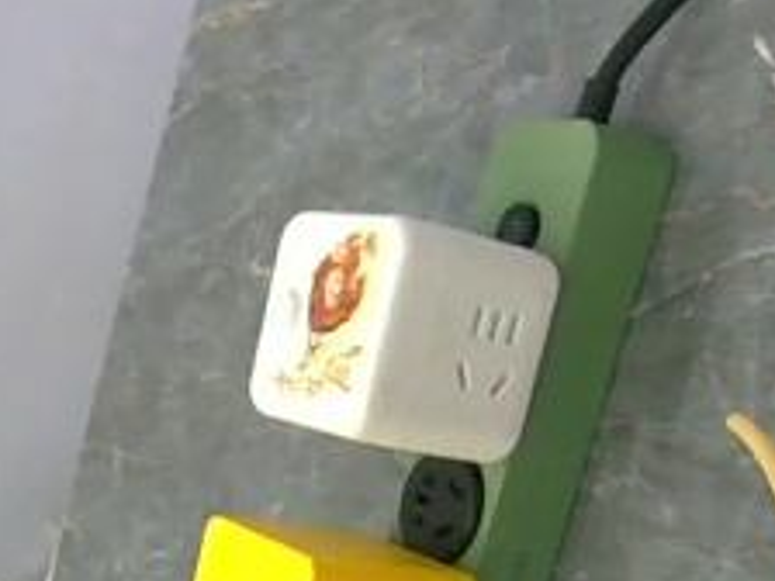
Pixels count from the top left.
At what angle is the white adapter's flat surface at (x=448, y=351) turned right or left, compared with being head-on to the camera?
39 degrees right
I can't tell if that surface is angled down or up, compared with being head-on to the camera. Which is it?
Down
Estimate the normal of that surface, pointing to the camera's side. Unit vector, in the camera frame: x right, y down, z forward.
x=0.59, y=0.08, z=-0.80
